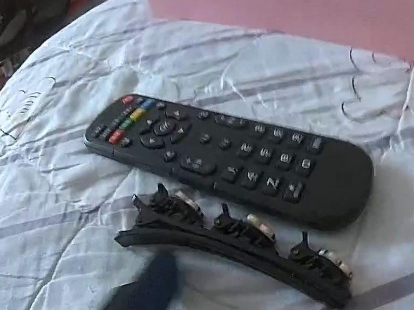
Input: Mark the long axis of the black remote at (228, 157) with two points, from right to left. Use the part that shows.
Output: (369, 197) and (90, 115)
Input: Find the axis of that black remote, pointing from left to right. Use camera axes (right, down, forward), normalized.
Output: (0.82, 0.25, -0.51)
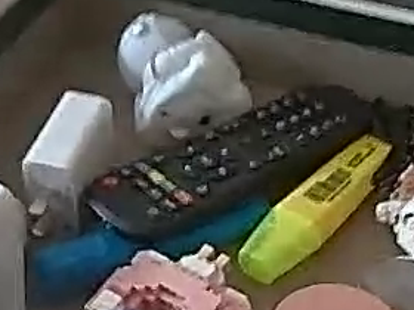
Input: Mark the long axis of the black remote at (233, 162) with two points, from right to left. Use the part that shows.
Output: (369, 97) and (96, 225)
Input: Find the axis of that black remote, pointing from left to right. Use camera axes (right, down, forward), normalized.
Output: (0.76, -0.35, 0.55)
